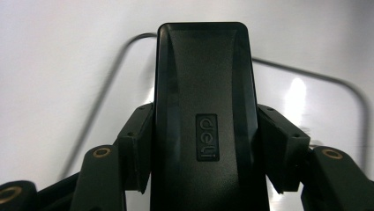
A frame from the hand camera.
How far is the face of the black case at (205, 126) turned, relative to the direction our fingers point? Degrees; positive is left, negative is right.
0
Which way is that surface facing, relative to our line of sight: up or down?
Up.
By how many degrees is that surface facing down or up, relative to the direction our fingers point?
32 degrees up.
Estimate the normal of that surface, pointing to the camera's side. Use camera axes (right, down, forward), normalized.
[0.01, -0.25, -0.97]
